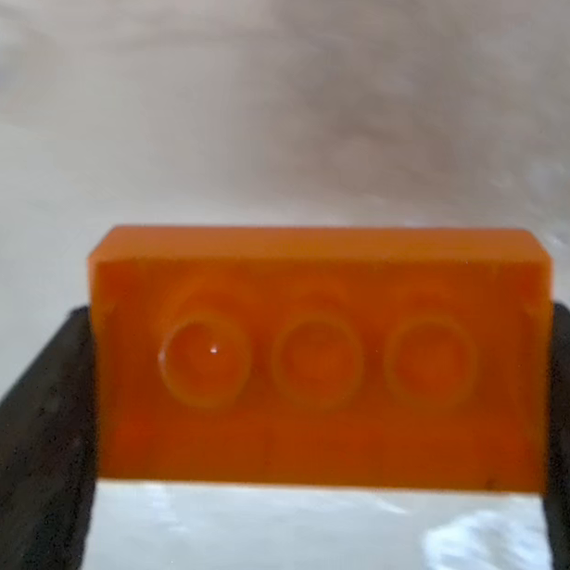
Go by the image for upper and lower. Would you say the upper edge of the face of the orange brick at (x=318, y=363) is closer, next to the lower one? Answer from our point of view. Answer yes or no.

yes

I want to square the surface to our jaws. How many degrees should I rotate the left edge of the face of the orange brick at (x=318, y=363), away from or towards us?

turn it 4° towards us

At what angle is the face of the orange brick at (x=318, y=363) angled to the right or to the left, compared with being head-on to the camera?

3° left

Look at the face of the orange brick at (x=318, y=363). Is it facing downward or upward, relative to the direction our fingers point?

up

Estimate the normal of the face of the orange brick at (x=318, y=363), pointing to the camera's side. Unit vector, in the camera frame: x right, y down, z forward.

(-0.10, 0.40, -0.91)

